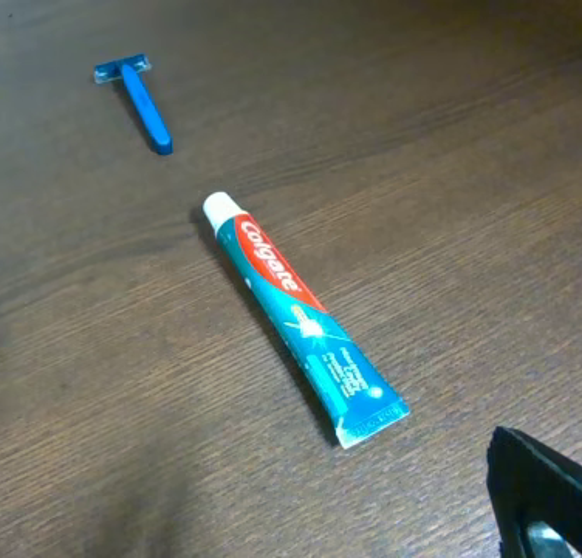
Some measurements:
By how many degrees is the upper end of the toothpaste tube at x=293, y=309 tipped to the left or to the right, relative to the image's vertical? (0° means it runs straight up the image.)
37 degrees left

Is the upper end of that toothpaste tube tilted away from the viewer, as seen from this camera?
yes

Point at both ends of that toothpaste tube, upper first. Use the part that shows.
x=208, y=197 and x=384, y=429

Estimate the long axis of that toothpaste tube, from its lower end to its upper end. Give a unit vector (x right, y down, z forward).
x=-0.56, y=-0.72, z=0.41

